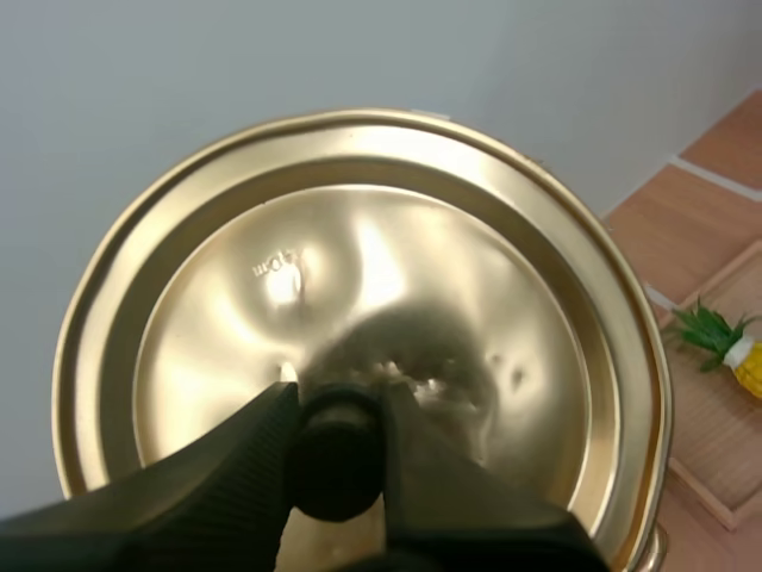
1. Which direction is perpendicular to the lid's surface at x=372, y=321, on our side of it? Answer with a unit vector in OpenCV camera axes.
x=-0.08, y=0.04, z=-1.00
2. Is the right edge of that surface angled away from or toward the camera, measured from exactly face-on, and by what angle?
6° toward.
